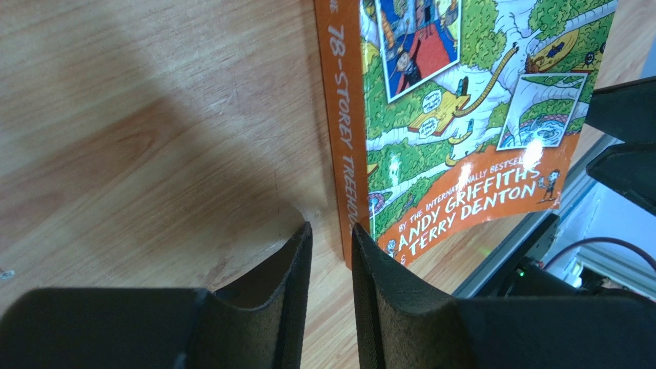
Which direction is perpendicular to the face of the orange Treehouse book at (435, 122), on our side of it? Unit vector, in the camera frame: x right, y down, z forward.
(0.51, 0.46, -0.73)

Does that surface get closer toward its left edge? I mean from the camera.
yes

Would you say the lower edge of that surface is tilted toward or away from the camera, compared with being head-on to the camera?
away

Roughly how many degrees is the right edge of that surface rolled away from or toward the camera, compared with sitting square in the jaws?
31° away

